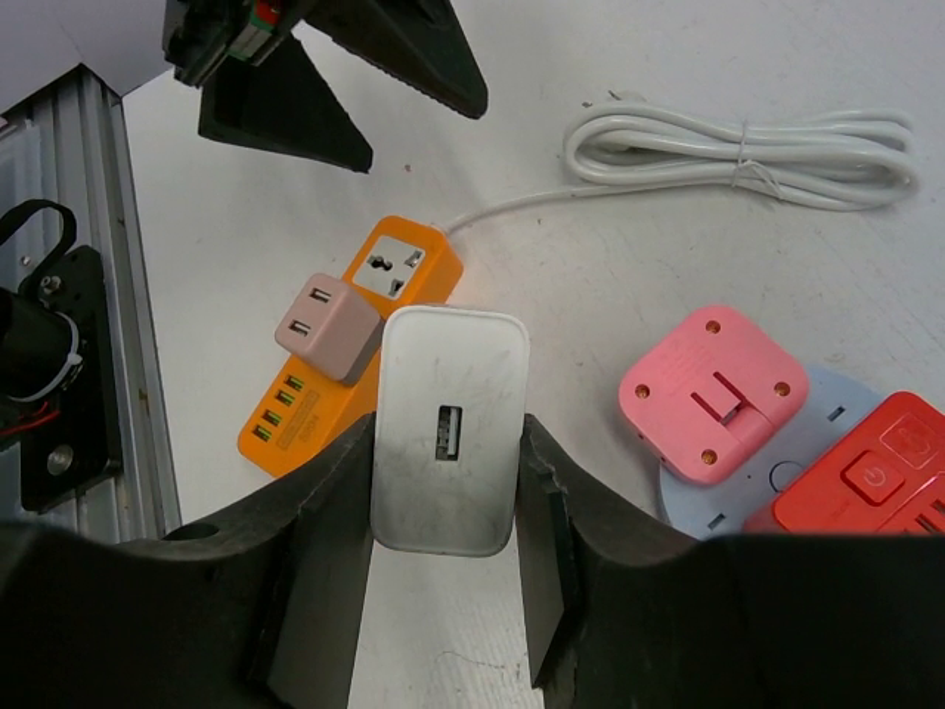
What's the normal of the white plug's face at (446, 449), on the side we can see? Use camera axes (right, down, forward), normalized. (0.03, 0.03, -1.00)
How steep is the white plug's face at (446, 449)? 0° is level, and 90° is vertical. 31 degrees.
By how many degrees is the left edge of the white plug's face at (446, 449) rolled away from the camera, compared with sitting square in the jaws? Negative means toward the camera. -2
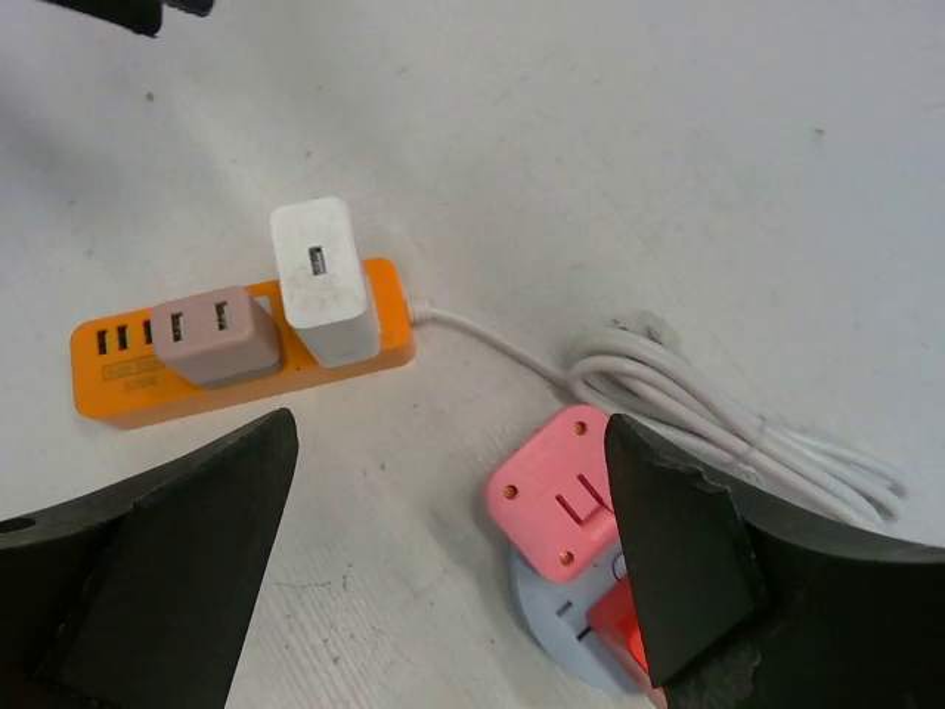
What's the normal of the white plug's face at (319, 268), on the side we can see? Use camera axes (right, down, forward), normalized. (0.05, -0.29, -0.96)
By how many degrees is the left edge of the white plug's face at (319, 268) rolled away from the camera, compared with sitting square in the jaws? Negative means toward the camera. -3
